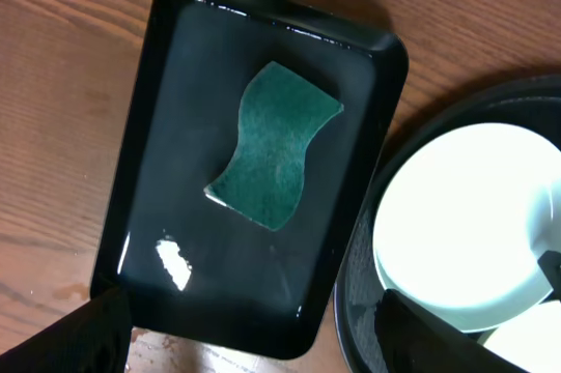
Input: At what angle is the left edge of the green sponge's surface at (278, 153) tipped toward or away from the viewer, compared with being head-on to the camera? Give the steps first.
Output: Normal (right, down, forward): [0.11, 0.21, -0.97]
Result: 6° toward the viewer.
